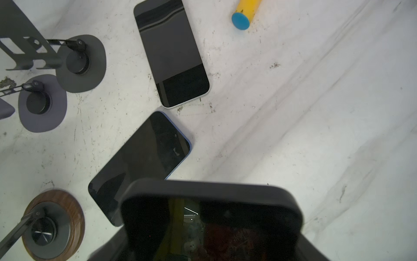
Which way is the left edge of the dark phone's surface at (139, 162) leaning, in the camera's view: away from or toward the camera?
away
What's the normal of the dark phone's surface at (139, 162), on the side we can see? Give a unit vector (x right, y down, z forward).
x=-0.09, y=-0.02, z=-1.00
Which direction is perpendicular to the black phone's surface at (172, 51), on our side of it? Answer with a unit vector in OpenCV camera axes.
x=-0.06, y=-0.04, z=-1.00
